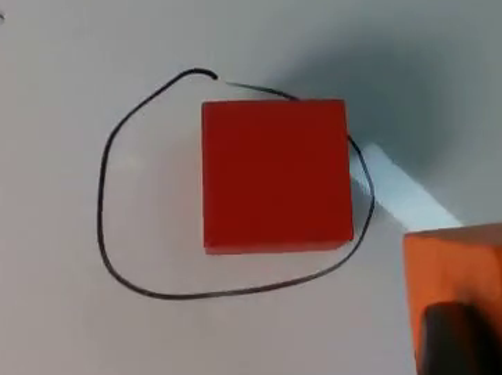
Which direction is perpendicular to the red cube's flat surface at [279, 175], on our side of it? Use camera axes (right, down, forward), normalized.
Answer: (-0.02, -0.13, -0.99)
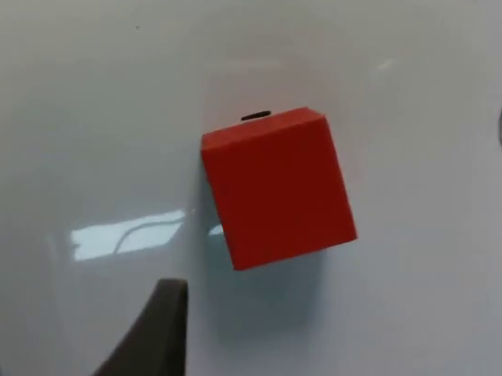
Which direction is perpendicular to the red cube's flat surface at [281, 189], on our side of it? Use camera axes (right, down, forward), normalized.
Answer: (0.06, 0.18, -0.98)
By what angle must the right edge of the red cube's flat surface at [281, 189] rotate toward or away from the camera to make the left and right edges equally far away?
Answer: Turn it 6° toward the camera.
